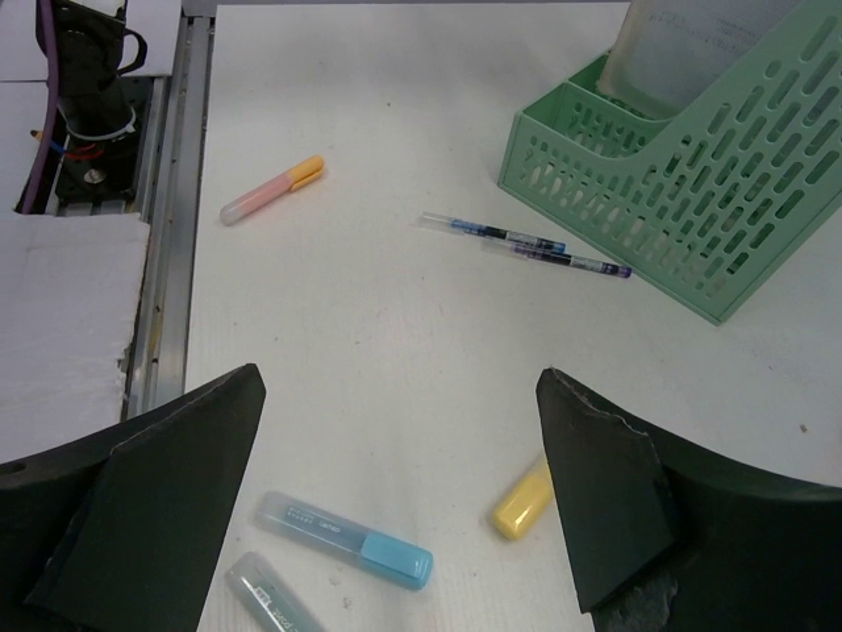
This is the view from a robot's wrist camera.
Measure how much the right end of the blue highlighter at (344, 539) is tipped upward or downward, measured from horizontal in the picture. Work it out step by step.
Ends: right (430, 573); left (259, 504)
Result: 22° down
